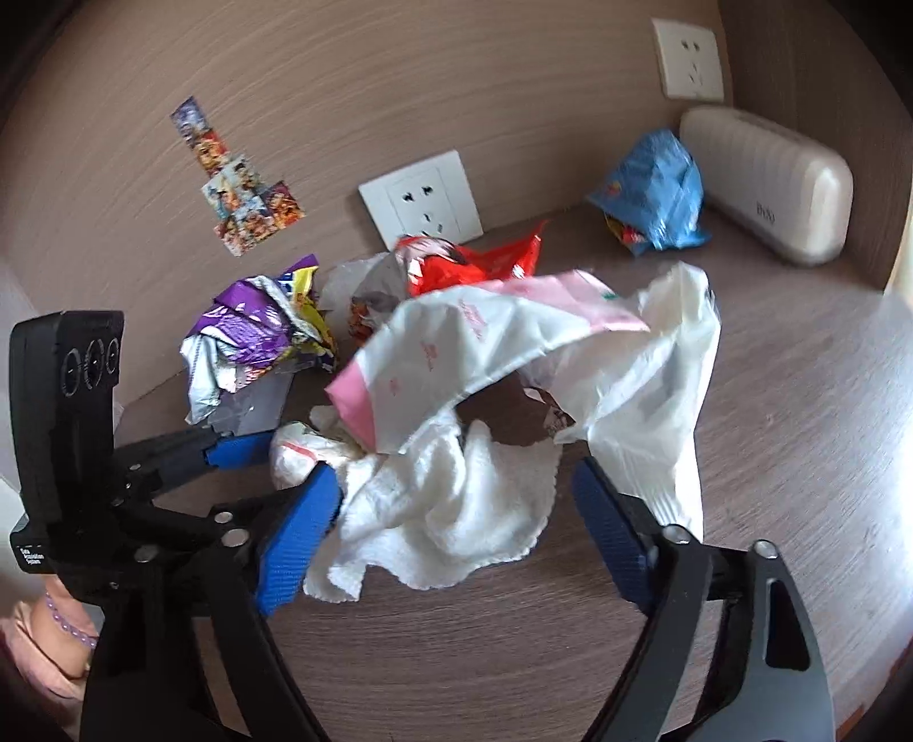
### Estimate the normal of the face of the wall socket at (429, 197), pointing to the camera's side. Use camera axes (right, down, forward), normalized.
x=0.18, y=0.68, z=-0.71

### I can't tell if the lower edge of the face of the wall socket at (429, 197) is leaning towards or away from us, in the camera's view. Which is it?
away

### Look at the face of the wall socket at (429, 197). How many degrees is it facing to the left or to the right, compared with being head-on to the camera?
right by 7°

